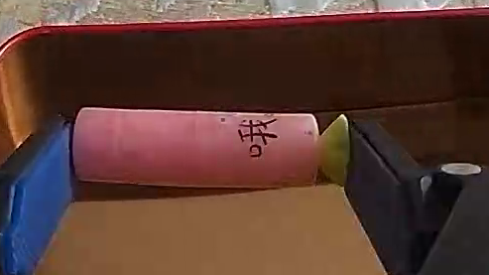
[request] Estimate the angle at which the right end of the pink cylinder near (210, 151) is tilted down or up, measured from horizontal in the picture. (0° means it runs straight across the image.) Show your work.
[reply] Ends: right (348, 157); left (72, 140)
Result: Down by 4 deg
